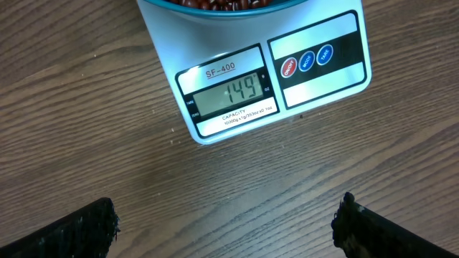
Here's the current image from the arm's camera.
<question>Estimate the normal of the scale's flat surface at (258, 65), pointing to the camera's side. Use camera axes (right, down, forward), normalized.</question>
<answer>(0.05, 0.29, -0.96)</answer>
